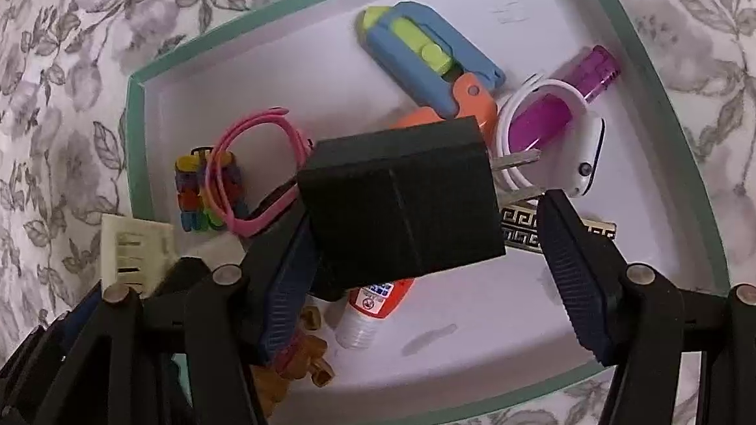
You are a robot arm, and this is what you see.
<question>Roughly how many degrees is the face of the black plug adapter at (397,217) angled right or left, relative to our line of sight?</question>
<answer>Left by 1 degree.</answer>
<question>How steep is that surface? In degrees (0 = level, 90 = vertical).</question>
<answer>23 degrees.</answer>
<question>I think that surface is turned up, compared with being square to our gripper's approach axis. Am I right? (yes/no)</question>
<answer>Yes.</answer>
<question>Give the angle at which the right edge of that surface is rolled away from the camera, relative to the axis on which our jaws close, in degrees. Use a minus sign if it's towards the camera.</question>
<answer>3</answer>
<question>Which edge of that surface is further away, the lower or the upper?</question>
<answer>Lower.</answer>
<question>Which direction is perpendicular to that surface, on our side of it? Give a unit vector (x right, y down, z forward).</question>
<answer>[-0.07, 0.34, -0.94]</answer>
